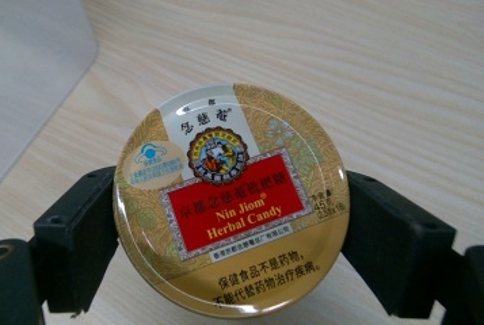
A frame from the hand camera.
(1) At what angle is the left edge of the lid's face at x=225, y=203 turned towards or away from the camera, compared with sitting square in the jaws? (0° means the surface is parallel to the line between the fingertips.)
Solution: 0°.
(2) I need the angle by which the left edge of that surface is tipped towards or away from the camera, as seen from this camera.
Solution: 6° towards.
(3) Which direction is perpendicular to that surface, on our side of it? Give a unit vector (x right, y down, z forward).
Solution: x=0.15, y=-0.23, z=-0.96
